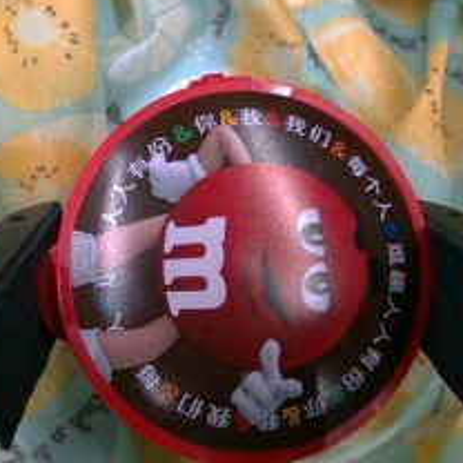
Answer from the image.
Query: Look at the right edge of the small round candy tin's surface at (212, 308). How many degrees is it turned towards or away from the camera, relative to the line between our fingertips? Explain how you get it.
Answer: Normal (right, down, forward): x=0.16, y=0.02, z=-0.99
Line between the fingertips: x=1.00, y=0.00, z=0.09
Result: 4 degrees away from the camera
